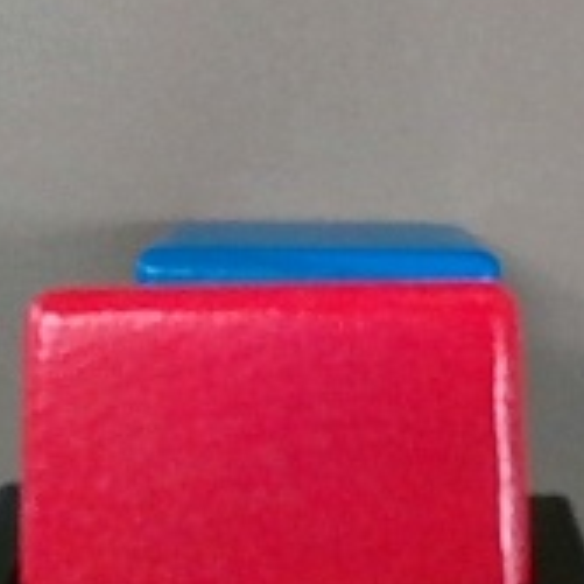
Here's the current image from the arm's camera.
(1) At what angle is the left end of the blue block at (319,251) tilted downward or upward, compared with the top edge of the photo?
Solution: 0°
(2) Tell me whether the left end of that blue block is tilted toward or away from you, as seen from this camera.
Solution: Toward
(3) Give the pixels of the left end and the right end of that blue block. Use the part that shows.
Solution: (138,251) and (498,250)
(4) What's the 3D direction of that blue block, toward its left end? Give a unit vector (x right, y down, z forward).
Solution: x=-0.99, y=0.00, z=-0.16
